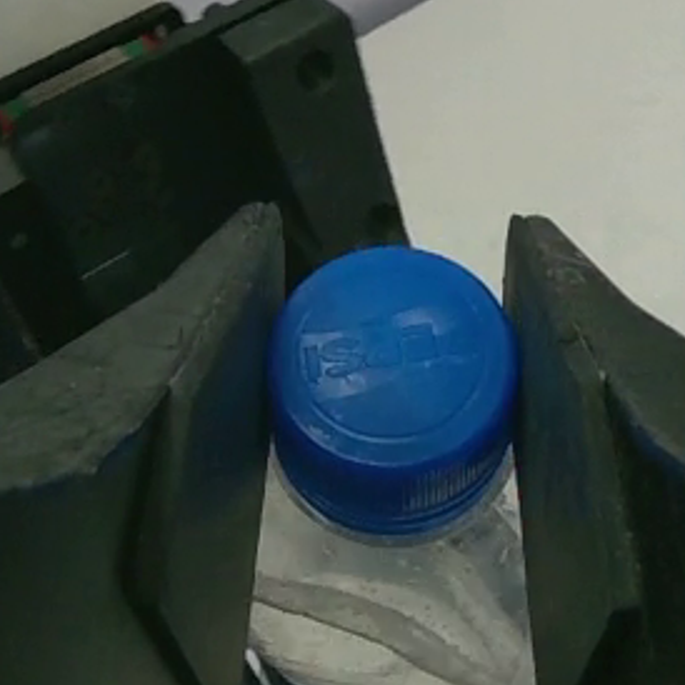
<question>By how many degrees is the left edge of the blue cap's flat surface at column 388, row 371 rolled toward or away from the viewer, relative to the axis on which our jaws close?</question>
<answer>Away by 6°</answer>
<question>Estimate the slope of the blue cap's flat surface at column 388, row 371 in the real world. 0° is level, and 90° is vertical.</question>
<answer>9°</answer>
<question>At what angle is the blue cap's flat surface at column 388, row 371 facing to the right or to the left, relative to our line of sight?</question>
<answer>Left by 8°</answer>
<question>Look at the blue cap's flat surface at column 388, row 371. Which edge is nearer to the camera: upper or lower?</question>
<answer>Lower</answer>
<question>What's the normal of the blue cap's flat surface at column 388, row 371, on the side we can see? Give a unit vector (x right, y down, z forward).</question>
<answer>x=-0.16, y=-0.41, z=-0.90</answer>
